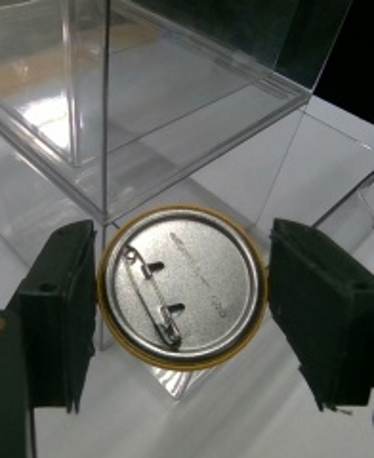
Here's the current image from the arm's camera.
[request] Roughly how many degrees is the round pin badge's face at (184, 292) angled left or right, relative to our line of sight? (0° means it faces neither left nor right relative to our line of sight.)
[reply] Right by 7°.
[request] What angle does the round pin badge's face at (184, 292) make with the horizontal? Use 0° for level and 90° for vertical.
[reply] 20°.
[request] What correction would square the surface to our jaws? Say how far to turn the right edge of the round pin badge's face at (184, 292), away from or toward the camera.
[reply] Turn it toward the camera by 1°.
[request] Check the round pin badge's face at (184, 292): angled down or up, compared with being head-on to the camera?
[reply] Up.
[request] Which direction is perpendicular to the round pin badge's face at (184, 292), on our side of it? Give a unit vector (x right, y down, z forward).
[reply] (0.13, -0.37, -0.92)
